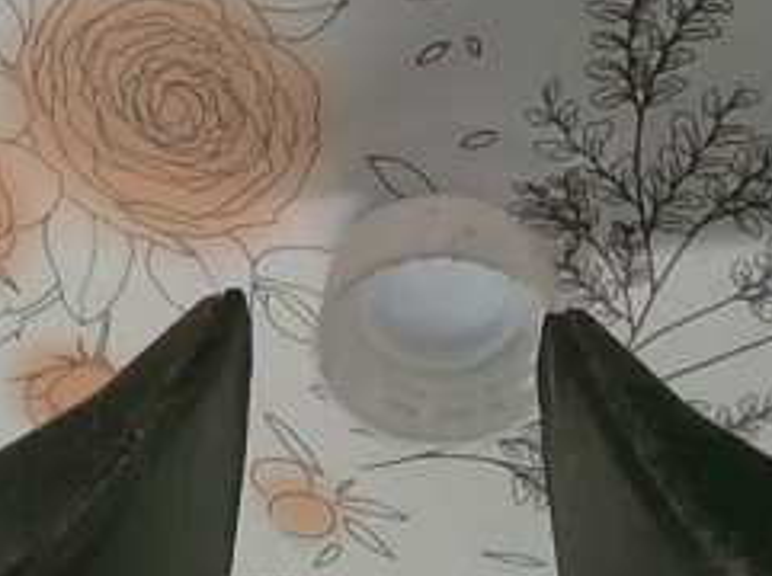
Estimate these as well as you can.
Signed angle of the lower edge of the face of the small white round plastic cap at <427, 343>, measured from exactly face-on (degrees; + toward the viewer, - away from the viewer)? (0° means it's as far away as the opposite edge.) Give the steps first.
Normal (right, down, forward): (-0.06, 0.60, -0.80)
Result: -40

